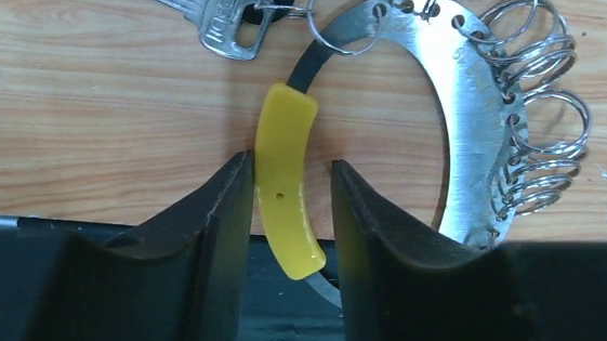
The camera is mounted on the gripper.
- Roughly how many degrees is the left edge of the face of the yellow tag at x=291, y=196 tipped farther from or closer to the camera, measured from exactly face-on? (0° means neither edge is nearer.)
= farther by 3 degrees
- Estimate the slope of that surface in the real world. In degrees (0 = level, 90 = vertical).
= 2 degrees
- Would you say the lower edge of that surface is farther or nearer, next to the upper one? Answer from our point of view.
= farther
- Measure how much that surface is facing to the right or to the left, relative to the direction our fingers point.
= left by 2 degrees
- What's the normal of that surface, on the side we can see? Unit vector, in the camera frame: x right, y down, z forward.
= x=-0.02, y=0.51, z=-0.86
